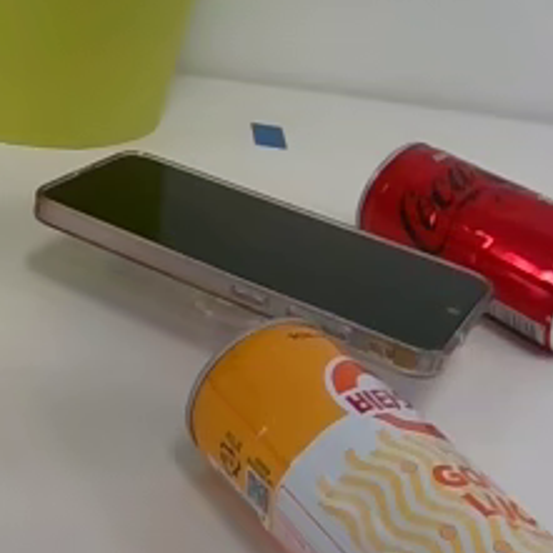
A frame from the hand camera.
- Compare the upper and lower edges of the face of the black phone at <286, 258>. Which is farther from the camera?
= The upper edge.
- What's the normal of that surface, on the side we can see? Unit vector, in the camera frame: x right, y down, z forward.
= (0.23, -0.88, -0.43)
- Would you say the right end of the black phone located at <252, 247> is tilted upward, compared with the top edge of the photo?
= Nope.
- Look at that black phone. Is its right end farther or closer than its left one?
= Closer.
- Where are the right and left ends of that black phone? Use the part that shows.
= <473, 335> and <47, 165>
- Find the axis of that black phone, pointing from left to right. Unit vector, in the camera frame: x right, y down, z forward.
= (0.88, 0.37, -0.30)
